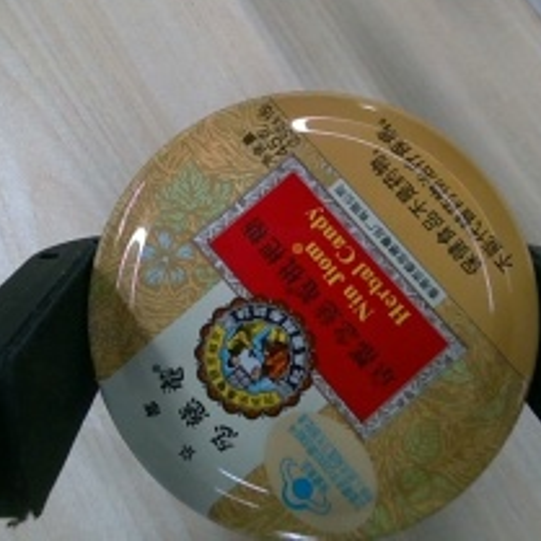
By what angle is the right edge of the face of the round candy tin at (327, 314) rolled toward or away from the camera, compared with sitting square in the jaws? 3° toward
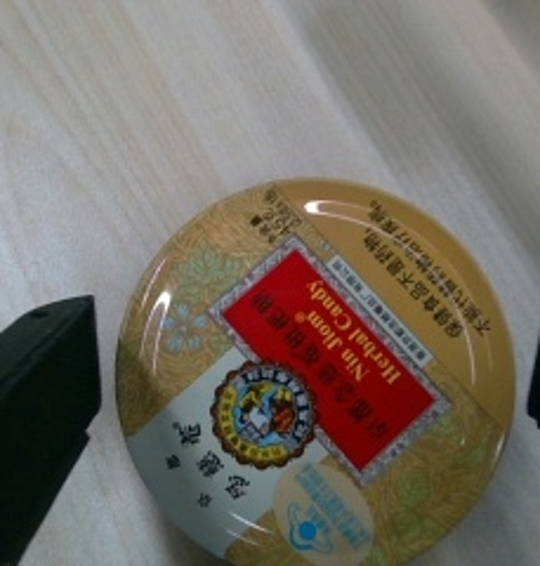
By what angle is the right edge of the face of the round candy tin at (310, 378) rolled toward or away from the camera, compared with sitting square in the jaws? 1° toward
